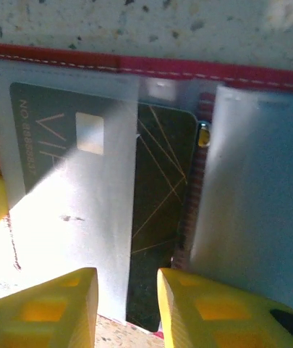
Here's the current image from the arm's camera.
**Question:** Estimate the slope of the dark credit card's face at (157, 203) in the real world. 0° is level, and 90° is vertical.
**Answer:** 2 deg.

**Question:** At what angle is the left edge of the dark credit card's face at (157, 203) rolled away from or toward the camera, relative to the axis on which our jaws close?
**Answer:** Away by 25 deg.

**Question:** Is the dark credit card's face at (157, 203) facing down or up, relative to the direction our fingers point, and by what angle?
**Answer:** Down by 2 deg.

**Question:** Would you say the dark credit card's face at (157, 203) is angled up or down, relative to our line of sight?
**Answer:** Down.

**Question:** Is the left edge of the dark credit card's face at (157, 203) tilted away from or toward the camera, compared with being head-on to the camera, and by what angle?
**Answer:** Away by 22 deg.

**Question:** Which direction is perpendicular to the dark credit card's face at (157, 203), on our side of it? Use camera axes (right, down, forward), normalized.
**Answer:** (-0.36, 0.42, -0.83)

